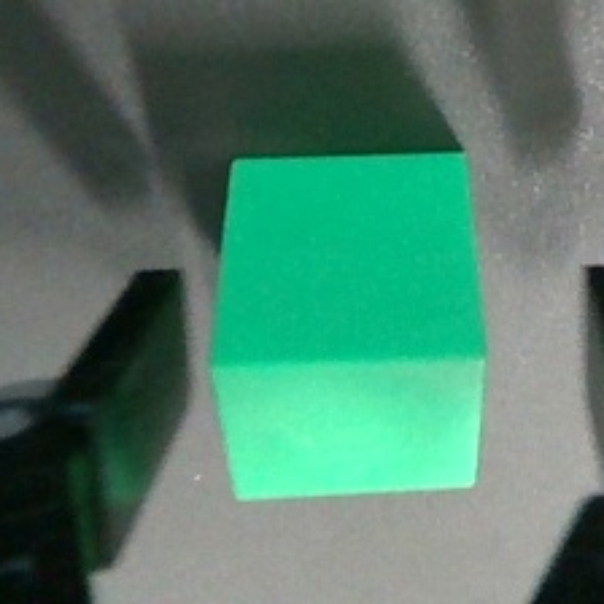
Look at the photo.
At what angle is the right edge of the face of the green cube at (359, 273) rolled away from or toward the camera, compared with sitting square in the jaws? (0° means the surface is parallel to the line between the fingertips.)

away by 2°

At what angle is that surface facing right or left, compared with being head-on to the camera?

left by 3°

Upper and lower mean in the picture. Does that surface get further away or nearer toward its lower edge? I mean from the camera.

nearer

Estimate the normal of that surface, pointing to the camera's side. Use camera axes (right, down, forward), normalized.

x=-0.08, y=-0.53, z=-0.85

